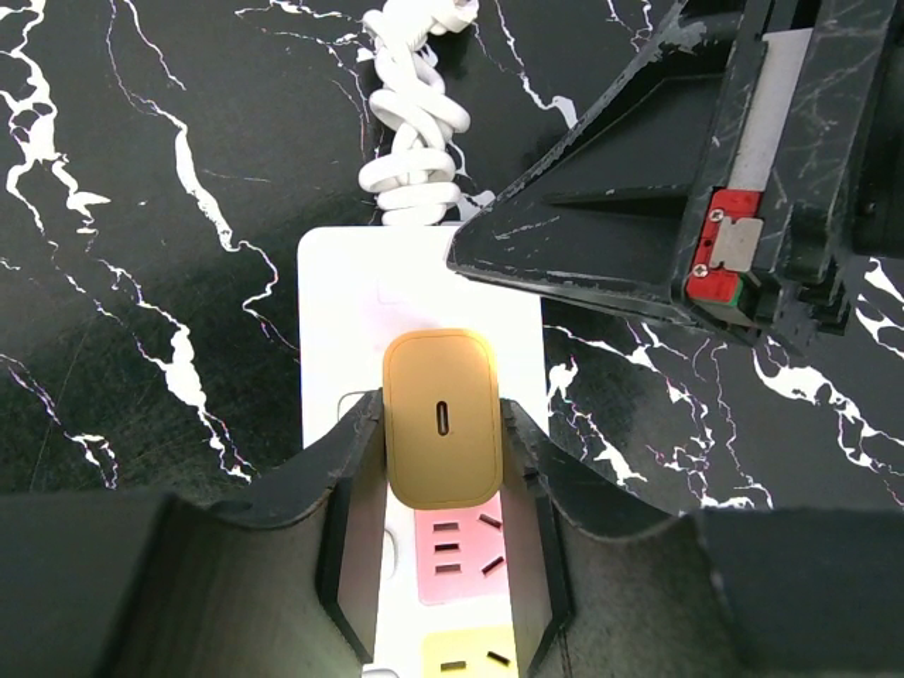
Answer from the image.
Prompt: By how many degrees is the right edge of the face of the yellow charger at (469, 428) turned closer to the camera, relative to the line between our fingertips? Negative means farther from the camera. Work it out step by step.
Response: Normal (right, down, forward): x=0.02, y=-0.11, z=-0.99
Line between the fingertips: x=1.00, y=0.01, z=0.00
Result: -1

